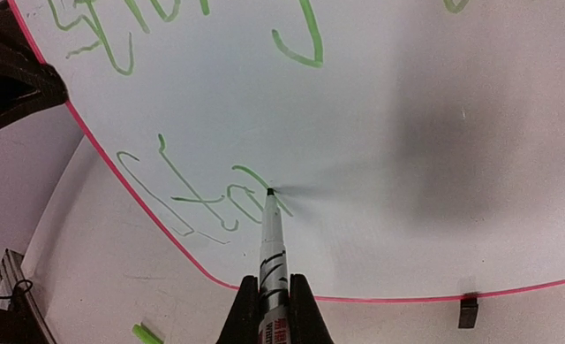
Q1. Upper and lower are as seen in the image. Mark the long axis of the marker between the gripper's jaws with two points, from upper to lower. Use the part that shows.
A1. (272,188) and (274,343)

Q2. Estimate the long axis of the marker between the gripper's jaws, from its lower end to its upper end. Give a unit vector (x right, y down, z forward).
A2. (-0.04, -0.37, 0.93)

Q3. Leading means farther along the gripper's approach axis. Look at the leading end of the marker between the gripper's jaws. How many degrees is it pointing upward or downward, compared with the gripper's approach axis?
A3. Downward by 12 degrees

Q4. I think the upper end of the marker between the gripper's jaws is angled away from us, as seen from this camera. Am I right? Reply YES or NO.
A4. YES

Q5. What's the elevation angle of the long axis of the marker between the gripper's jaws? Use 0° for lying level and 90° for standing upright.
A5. 38 degrees

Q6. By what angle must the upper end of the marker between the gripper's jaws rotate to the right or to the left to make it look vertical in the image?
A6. Turn it to the right by 1 degree

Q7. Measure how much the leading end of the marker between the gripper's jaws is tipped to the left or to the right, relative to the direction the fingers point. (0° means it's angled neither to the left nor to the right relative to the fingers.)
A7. To the left by 1 degree

